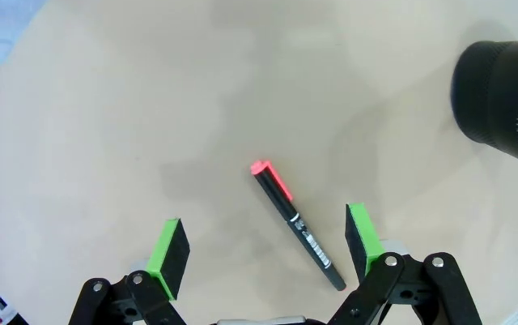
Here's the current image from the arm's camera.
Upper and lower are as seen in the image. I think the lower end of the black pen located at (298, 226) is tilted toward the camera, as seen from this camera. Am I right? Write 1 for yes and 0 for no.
0
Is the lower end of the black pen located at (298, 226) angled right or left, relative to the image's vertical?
Right
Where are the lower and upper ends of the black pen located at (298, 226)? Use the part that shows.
(342, 290) and (256, 161)
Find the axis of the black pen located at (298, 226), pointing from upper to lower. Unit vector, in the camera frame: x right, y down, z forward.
x=0.53, y=0.82, z=0.22
